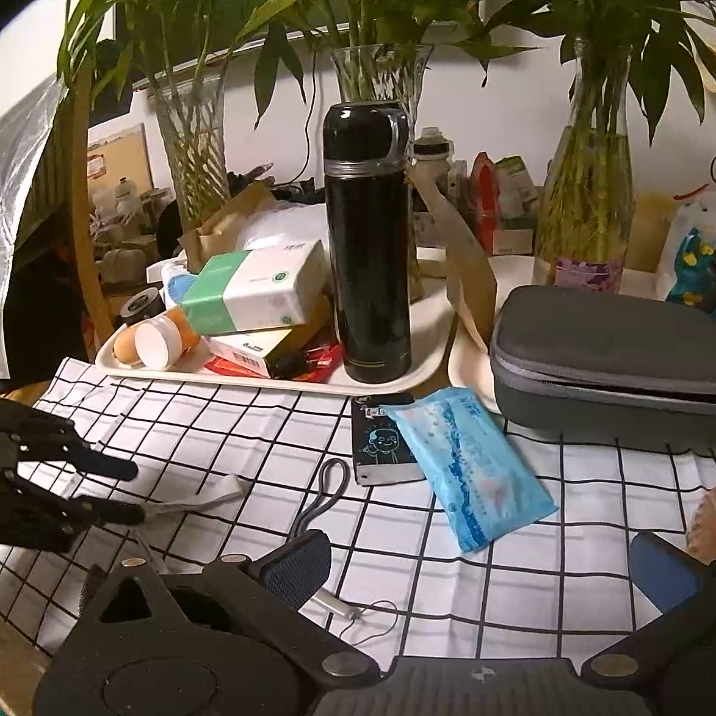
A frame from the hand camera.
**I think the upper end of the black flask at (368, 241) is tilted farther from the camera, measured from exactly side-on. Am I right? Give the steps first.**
Ends: upper (367, 101); lower (376, 383)
Axis, lower to upper (right, down, forward): (-0.09, -0.80, -0.59)
Result: nope

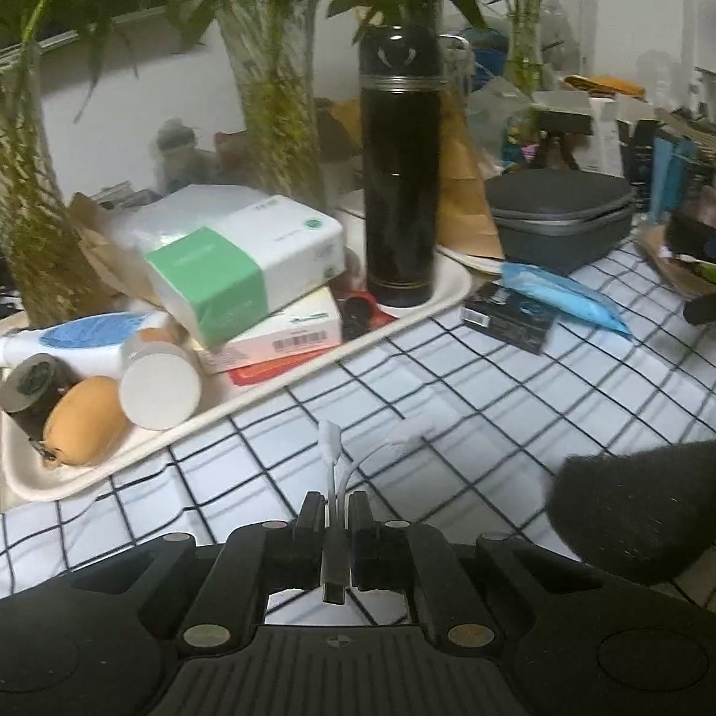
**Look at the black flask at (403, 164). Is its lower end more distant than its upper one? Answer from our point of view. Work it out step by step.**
Ends: lower (399, 307); upper (402, 24)
Axis, upper to lower (right, down, forward): (0.01, 0.79, 0.62)
Result: yep

